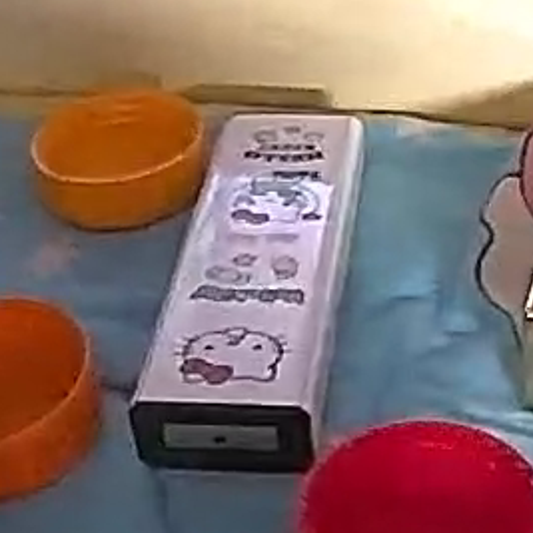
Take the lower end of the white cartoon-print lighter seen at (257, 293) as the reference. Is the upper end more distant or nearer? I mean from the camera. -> More distant
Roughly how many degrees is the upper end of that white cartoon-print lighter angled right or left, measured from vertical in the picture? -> Right by 13 deg
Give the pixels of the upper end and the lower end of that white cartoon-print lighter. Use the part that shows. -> (303, 104) and (212, 483)
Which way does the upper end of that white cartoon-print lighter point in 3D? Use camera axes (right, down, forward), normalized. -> [0.15, -0.62, 0.77]
